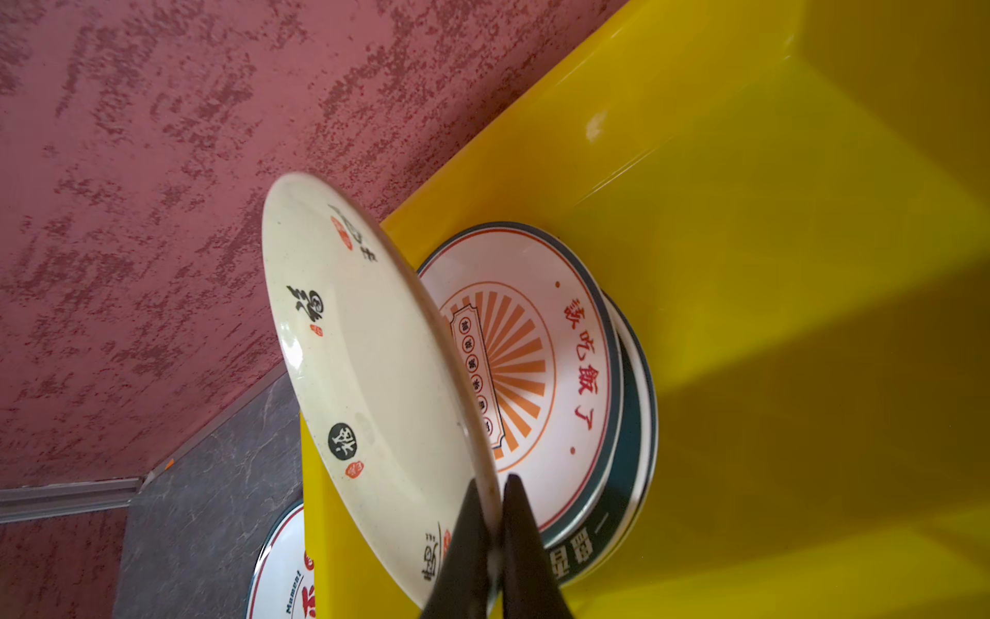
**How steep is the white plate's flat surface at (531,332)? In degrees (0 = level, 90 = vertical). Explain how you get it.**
Normal (right, down, forward): [-0.63, -0.03, -0.77]
Up: [-0.53, -0.24, -0.81]
Result: 14 degrees

